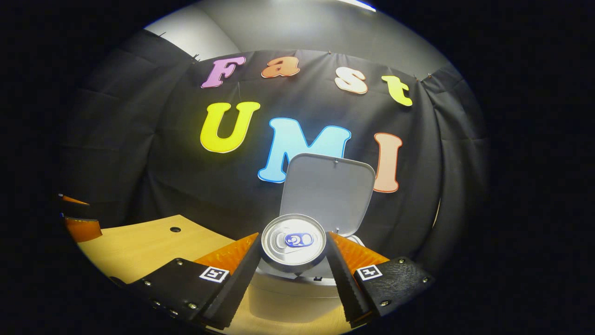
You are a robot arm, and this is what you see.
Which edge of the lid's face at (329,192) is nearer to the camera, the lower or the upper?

the upper edge

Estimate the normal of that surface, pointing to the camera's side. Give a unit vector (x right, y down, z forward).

[-0.05, 0.11, -0.99]

